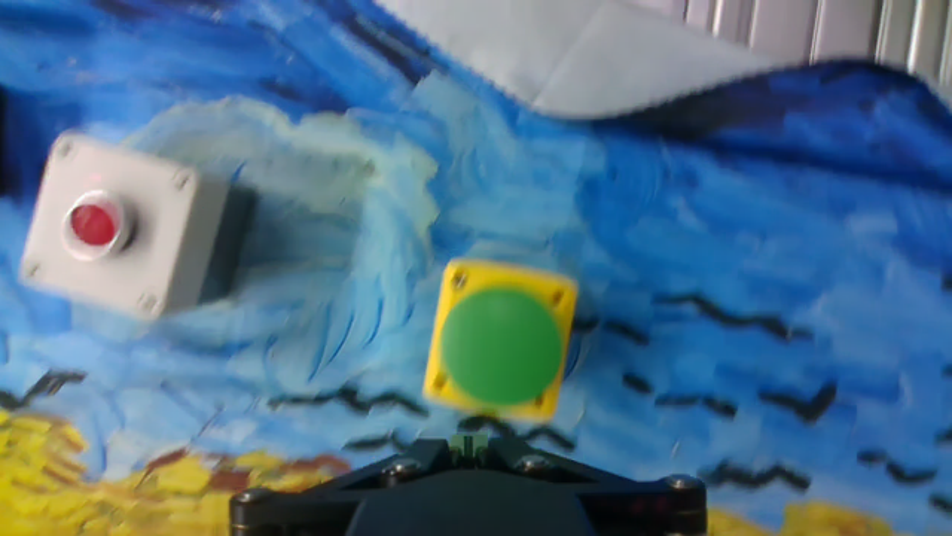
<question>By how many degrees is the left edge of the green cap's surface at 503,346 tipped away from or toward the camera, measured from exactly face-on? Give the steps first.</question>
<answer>Normal (right, down, forward): (-0.08, 0.03, -1.00)
Result: 2 deg away</answer>
